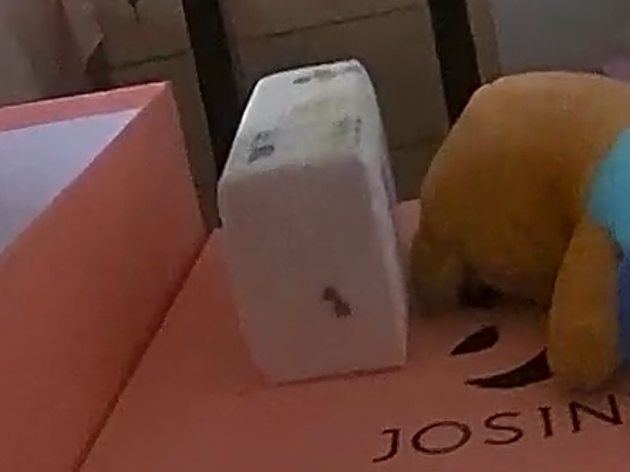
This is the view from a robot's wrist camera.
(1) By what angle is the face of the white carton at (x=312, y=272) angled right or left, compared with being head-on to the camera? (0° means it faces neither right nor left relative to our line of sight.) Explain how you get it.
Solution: Normal (right, down, forward): [-0.01, 0.38, -0.92]
Result: 1 degree left
